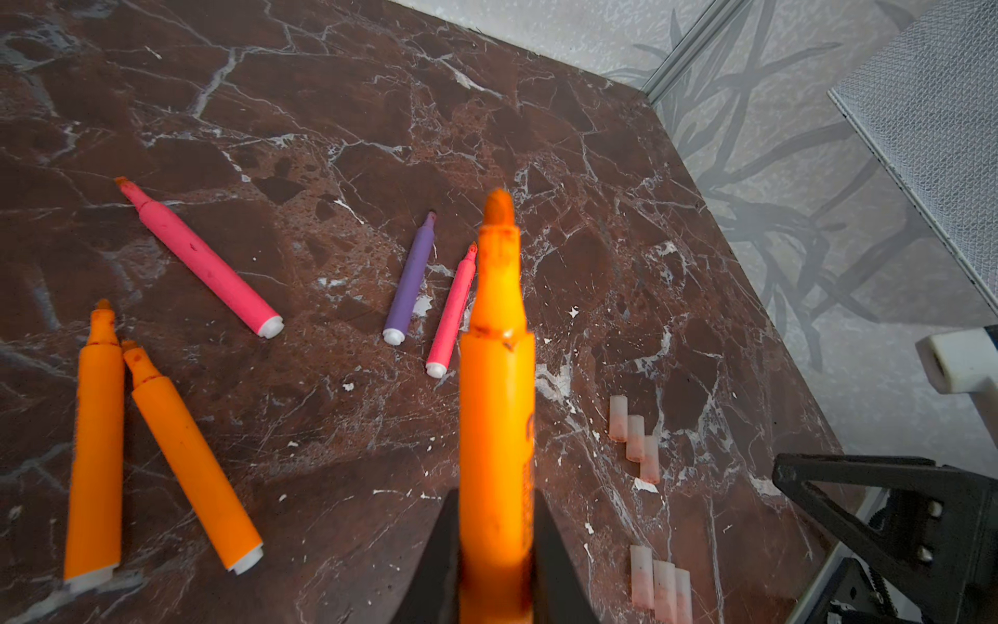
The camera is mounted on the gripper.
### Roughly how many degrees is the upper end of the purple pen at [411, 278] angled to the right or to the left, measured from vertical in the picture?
To the right by 17 degrees

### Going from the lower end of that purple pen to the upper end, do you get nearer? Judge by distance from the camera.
No

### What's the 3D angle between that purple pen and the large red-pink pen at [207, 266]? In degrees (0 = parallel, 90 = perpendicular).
63 degrees

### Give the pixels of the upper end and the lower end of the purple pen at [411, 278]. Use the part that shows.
[432, 211] and [391, 344]

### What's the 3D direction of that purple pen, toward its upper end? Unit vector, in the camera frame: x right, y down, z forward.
[0.13, -0.84, 0.52]

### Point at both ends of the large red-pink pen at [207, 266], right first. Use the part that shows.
[277, 334] and [116, 178]

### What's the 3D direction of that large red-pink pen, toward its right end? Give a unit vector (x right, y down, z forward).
[0.72, 0.69, 0.07]

